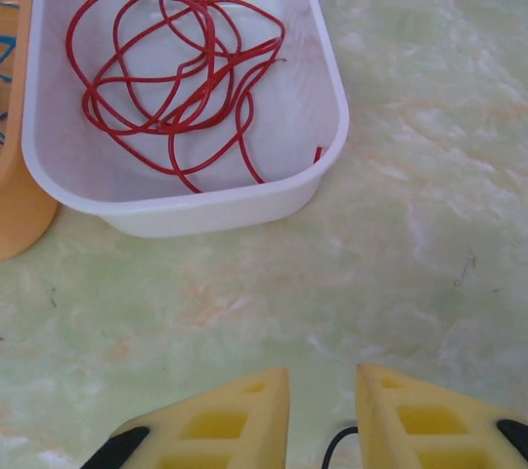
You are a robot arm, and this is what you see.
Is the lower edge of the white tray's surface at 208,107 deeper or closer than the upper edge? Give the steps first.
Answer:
Normal (right, down, forward): x=-0.04, y=-0.37, z=-0.93
Result: Closer
